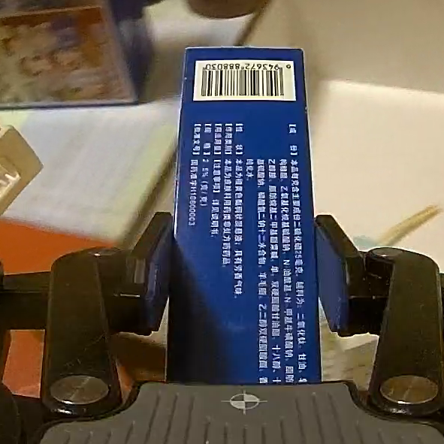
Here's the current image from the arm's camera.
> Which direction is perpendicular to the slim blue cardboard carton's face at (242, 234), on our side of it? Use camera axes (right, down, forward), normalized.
(-0.03, -0.39, -0.92)
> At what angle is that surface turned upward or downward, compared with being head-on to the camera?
22 degrees up.
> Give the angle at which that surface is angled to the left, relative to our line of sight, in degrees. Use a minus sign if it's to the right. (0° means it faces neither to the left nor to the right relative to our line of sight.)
0
